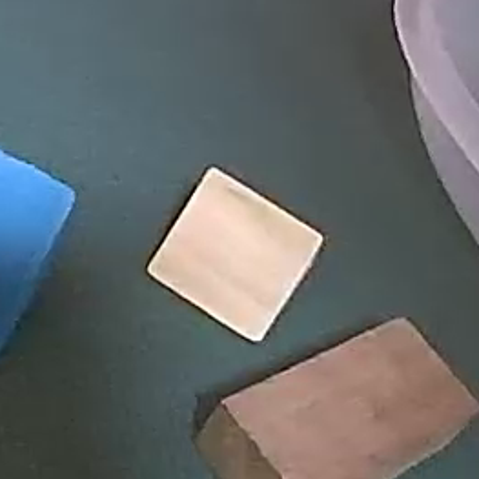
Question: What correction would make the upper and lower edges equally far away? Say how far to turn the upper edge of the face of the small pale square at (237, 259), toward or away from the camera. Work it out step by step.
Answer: Normal (right, down, forward): [0.00, -0.15, -0.99]
Result: Turn it toward the camera by 7°

